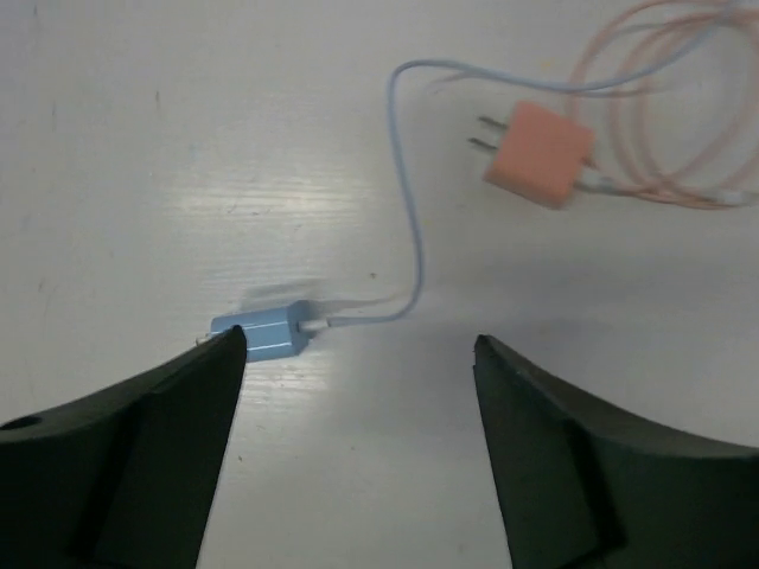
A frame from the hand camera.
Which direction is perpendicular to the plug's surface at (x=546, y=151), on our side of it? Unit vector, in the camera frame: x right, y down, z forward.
(-0.07, 0.09, -0.99)
